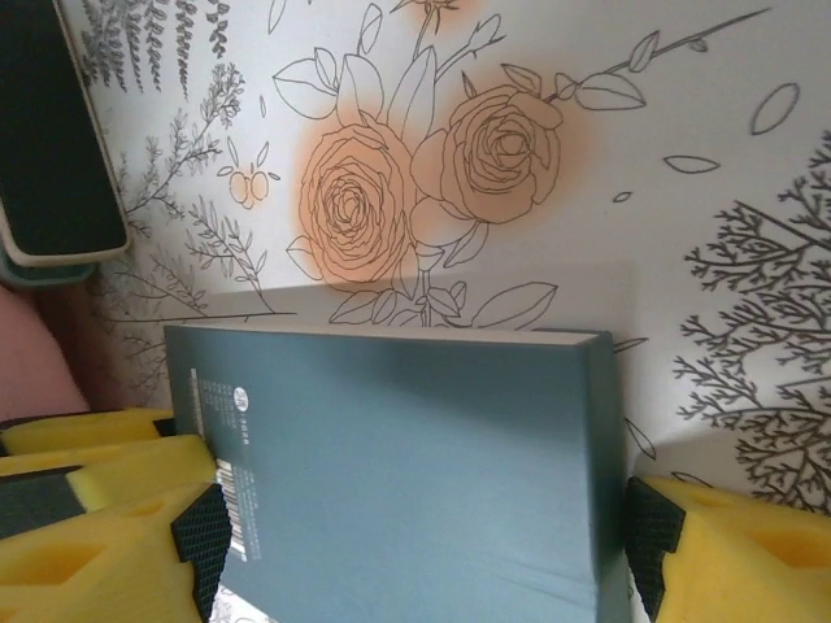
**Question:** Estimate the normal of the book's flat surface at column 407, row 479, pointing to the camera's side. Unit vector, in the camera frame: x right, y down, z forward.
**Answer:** x=-0.63, y=0.14, z=-0.76

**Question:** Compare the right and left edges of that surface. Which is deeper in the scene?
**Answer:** Left.

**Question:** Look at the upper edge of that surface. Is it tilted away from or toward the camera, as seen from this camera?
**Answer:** Toward.

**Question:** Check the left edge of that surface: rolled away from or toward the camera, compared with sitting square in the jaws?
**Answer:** Away.

